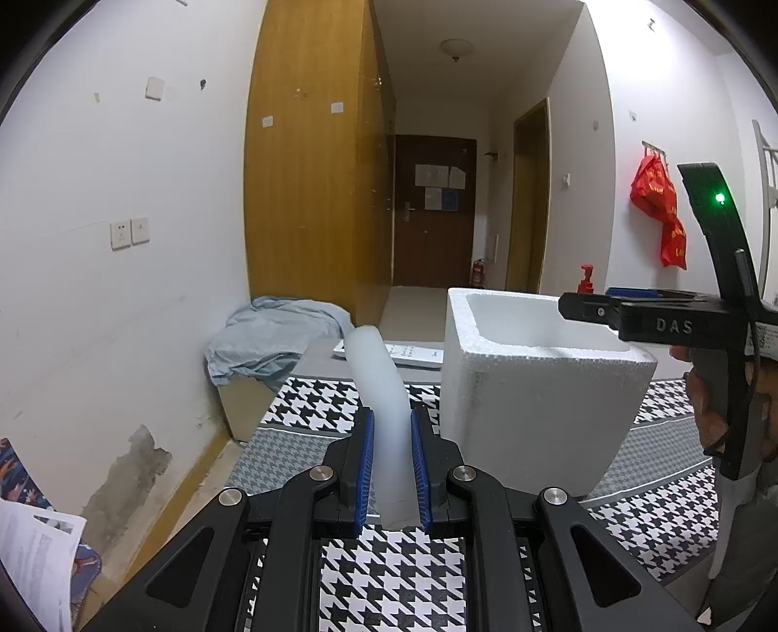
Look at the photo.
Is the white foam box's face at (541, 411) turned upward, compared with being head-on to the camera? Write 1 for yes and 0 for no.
0
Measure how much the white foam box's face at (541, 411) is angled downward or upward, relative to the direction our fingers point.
8° downward
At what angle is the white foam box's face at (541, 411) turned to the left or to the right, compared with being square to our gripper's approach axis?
7° to the left
